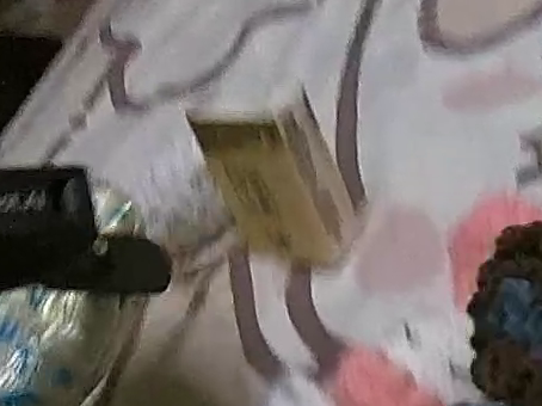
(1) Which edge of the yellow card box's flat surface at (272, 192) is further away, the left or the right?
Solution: The left edge.
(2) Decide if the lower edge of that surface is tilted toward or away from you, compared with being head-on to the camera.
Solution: Away from me.
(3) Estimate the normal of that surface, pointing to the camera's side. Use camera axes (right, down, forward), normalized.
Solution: x=-0.59, y=0.59, z=-0.55
